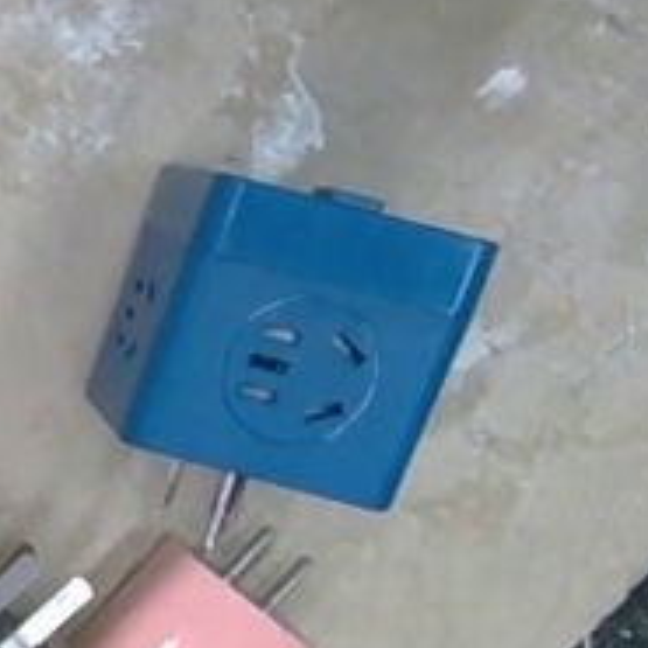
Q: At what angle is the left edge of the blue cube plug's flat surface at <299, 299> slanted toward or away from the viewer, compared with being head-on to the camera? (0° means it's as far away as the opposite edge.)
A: 16° toward
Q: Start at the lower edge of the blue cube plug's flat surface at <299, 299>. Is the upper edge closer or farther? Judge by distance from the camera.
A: Closer
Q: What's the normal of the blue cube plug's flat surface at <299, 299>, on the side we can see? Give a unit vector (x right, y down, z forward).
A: [0.29, 0.16, -0.94]
